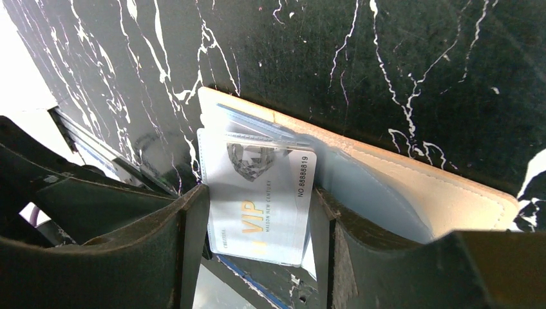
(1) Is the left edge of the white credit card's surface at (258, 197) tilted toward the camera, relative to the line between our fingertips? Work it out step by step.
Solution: Normal (right, down, forward): [-0.17, 0.52, -0.84]
Line between the fingertips: [1.00, -0.01, 0.01]
Result: No
